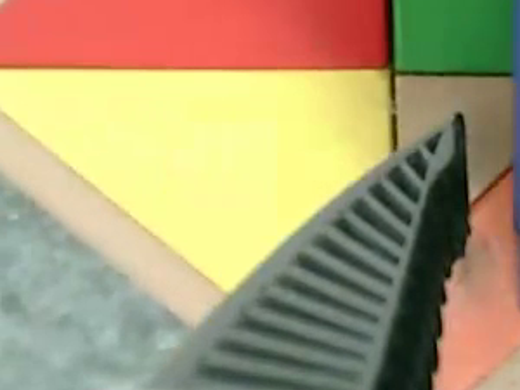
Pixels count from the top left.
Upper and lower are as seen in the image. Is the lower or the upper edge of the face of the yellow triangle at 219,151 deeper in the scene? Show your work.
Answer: Normal (right, down, forward): [-0.29, 0.50, -0.82]
Result: Lower.
